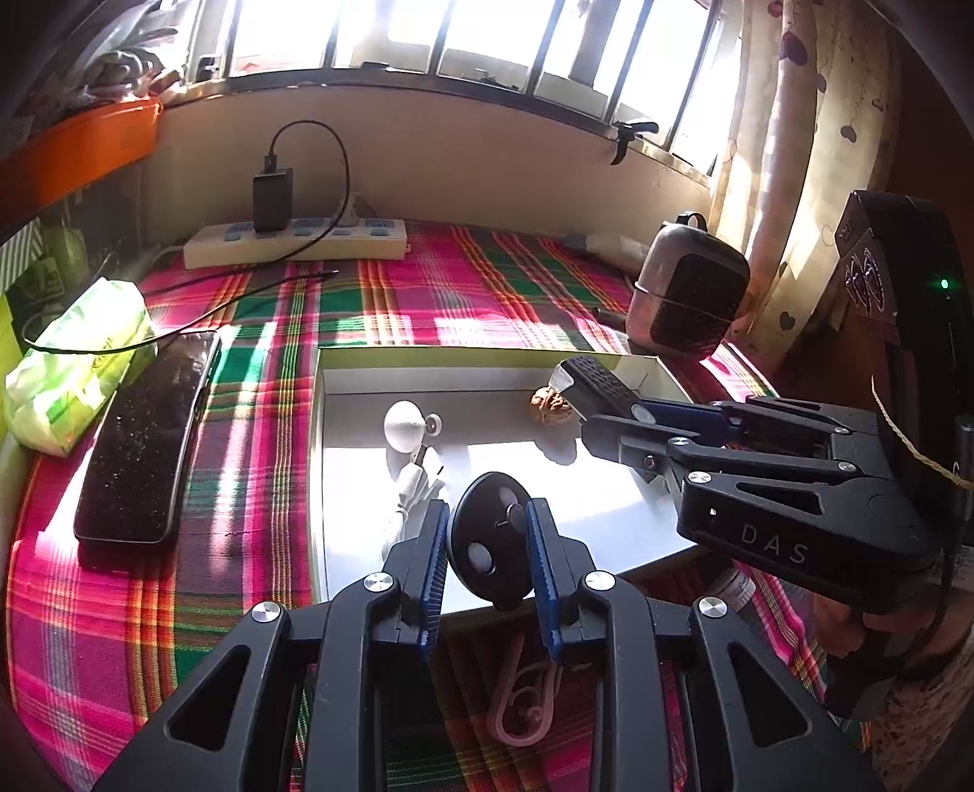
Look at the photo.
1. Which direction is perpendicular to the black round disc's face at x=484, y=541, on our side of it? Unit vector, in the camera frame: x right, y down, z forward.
x=0.49, y=-0.43, z=-0.76
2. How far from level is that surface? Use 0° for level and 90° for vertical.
23 degrees
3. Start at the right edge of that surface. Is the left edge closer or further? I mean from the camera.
Closer
